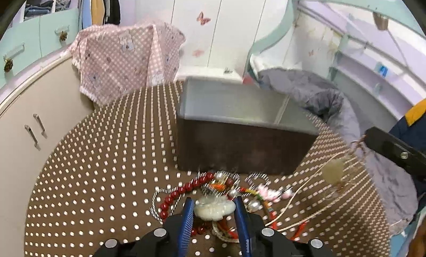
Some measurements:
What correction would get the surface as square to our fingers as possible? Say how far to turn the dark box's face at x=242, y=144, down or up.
Turn it 32° up
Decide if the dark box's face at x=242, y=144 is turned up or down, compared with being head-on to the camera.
Down
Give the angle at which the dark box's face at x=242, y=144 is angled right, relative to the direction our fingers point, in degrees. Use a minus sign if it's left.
4
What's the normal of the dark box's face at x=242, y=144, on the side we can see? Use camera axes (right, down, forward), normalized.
x=0.05, y=0.59, z=-0.80
